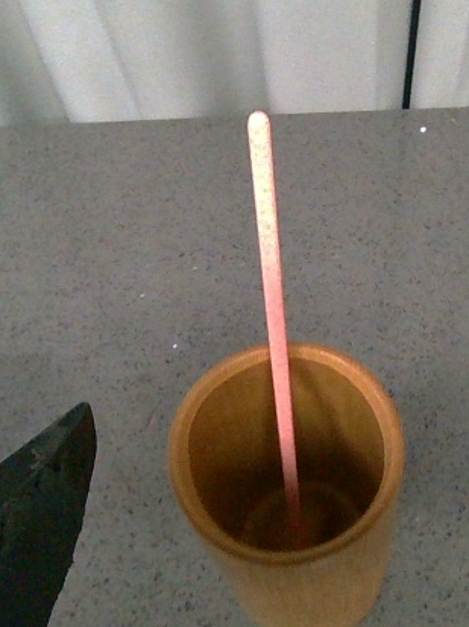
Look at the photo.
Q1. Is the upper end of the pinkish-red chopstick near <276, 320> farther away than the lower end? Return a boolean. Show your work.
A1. Ends: upper <258, 111>; lower <295, 536>
Axis, lower to upper (right, down, forward): x=-0.11, y=-0.91, z=-0.41
Result: False

